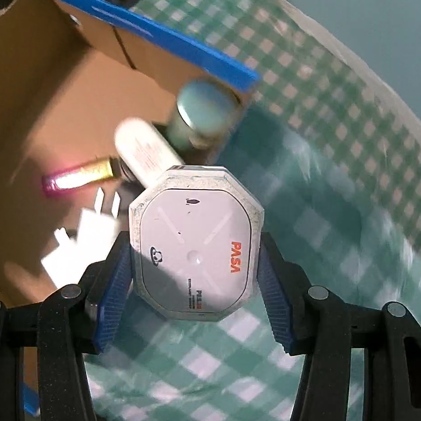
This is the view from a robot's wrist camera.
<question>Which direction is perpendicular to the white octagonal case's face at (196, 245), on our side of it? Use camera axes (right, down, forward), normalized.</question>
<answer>x=0.00, y=0.23, z=-0.97</answer>
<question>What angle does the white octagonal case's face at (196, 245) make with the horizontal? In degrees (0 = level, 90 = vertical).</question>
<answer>13°</answer>
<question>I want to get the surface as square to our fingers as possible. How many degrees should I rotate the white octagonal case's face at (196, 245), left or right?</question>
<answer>turn it right by 3°</answer>
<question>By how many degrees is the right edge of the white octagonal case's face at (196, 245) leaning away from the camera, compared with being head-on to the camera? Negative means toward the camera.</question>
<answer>-3</answer>
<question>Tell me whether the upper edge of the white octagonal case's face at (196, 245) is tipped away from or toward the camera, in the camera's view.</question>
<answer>toward the camera</answer>
